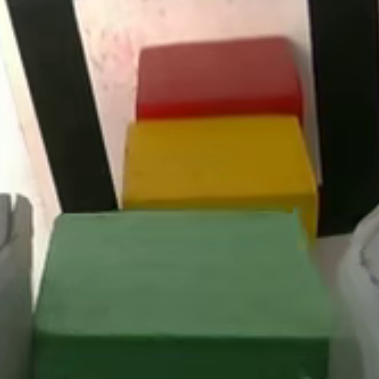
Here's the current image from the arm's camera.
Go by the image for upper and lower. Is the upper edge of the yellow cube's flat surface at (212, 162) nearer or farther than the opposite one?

farther

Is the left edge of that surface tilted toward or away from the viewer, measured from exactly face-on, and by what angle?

away by 3 deg

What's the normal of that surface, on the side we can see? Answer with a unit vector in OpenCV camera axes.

(-0.04, -0.87, -0.49)

